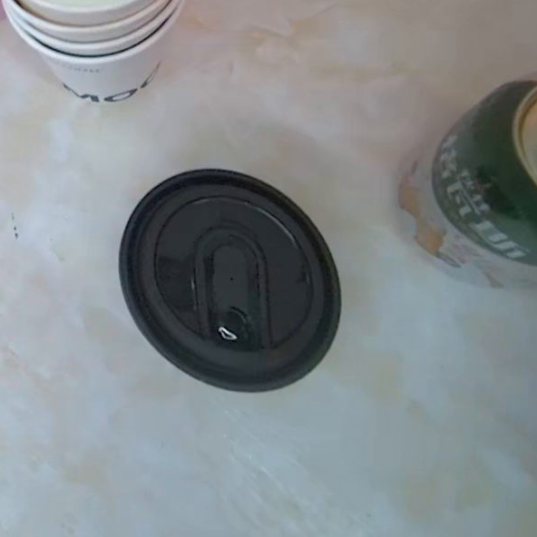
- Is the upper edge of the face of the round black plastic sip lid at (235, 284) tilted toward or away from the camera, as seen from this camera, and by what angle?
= 5° toward
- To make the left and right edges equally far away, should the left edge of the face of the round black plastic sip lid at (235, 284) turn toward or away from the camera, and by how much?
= turn it 1° away from the camera
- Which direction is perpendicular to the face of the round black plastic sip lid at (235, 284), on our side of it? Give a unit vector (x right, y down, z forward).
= [0.06, 0.06, -1.00]
